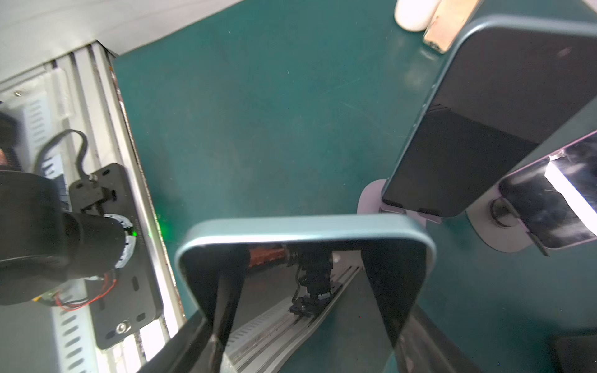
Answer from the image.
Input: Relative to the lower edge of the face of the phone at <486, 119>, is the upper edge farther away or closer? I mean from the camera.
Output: closer
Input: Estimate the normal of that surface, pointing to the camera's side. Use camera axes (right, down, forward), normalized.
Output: [-0.26, 0.79, -0.55]
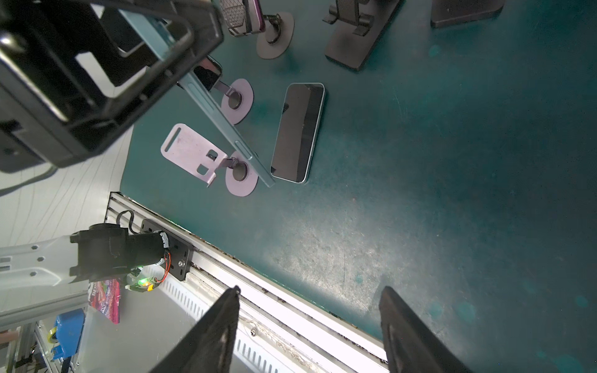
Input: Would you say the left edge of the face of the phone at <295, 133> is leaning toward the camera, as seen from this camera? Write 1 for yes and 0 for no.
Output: 0
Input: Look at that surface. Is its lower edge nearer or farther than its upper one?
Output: nearer
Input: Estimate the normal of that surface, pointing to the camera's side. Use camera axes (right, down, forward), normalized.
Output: [-0.52, -0.08, -0.85]
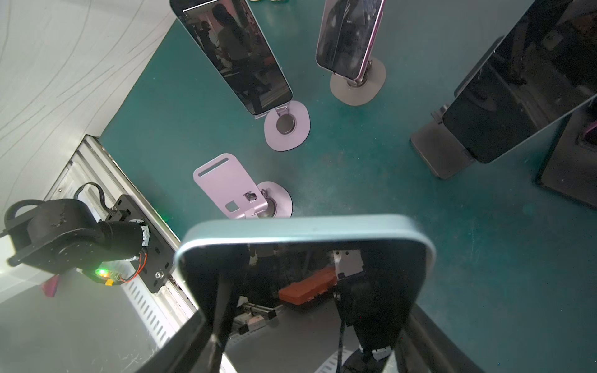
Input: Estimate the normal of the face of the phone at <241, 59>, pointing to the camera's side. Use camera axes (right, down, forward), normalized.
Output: [0.06, 0.83, -0.56]
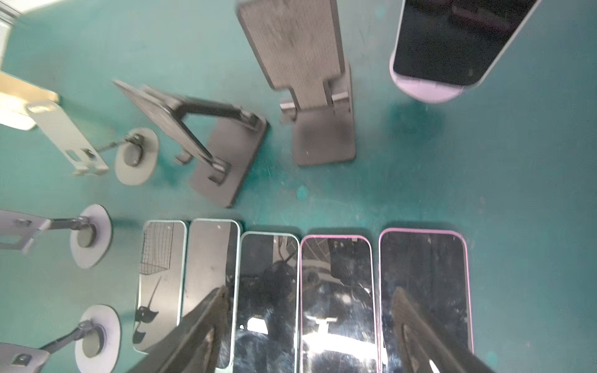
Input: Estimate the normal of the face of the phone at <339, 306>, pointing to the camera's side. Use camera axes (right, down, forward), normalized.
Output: [-0.30, -0.13, -0.94]
